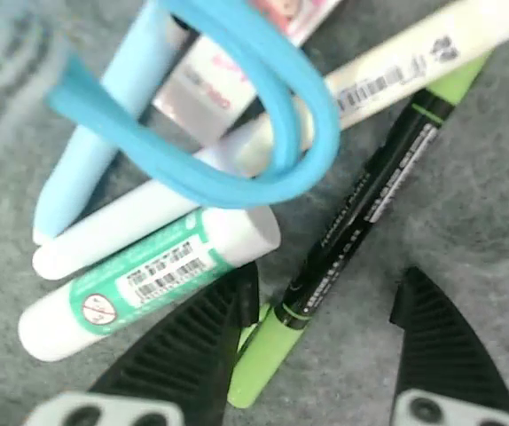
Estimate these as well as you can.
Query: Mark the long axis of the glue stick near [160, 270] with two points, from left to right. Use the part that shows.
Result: [21, 343] and [272, 212]
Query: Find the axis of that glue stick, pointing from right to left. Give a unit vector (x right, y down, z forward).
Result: (-0.83, 0.44, 0.35)
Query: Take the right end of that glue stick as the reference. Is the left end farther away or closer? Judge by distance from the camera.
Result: farther away
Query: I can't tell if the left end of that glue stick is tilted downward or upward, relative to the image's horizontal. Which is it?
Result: downward
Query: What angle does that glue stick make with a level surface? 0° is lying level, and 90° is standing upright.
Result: 0°
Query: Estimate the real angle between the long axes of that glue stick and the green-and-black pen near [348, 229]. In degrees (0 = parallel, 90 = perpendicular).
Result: 31°
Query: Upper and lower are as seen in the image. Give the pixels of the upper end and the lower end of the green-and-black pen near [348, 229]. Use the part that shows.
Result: [469, 45] and [233, 405]
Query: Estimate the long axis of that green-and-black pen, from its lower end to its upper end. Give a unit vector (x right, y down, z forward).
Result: (0.43, -0.81, -0.40)
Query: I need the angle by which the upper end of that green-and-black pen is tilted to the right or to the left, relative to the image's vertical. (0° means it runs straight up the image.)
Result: to the right by 33°
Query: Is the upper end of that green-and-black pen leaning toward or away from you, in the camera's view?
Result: toward me
